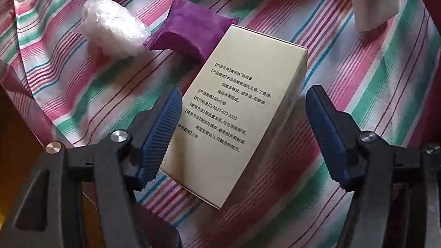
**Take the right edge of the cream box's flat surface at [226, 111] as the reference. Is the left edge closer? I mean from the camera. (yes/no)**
No

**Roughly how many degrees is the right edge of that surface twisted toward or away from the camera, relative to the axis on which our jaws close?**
Toward by 9°

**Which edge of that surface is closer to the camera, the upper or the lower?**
Lower

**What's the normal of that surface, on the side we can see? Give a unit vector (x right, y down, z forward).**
(-0.24, -0.16, -0.96)

